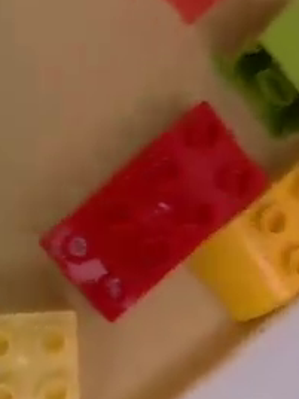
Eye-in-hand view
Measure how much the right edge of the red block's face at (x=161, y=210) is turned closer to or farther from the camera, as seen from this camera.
14° farther
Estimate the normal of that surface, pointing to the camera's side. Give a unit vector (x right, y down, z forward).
[0.23, -0.04, -0.97]
